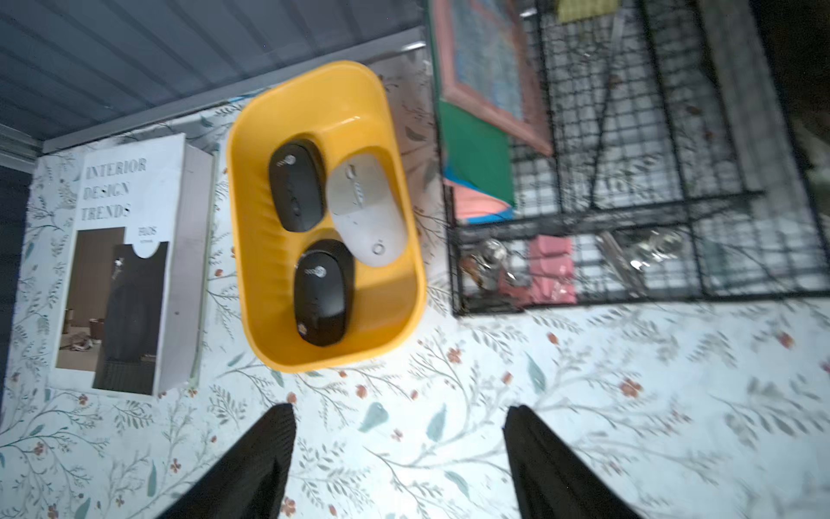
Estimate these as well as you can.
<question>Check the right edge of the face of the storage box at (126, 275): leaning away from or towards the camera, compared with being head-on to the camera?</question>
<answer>towards</answer>
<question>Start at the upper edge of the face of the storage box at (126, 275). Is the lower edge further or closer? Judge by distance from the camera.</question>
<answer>closer</answer>
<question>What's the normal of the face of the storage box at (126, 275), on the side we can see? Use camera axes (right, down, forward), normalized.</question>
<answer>x=-0.21, y=-0.12, z=-0.97</answer>
